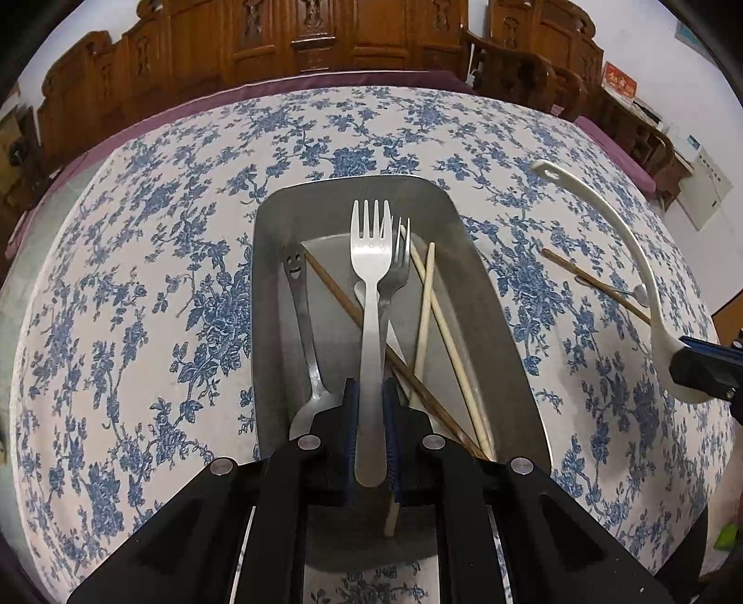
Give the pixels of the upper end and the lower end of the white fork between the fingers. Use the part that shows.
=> <371, 199> and <370, 486>
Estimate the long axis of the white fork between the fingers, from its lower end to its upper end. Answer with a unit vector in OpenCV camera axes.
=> (0.00, -0.90, 0.44)
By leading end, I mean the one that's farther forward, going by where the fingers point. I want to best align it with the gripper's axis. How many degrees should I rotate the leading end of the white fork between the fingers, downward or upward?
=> turn it down by 51 deg
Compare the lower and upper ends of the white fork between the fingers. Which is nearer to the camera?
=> lower
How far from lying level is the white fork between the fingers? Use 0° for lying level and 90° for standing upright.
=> 3 deg
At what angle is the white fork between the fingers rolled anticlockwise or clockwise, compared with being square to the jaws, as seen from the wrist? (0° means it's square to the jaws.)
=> 0 deg
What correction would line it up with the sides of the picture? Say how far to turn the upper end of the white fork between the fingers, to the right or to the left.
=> 0 deg
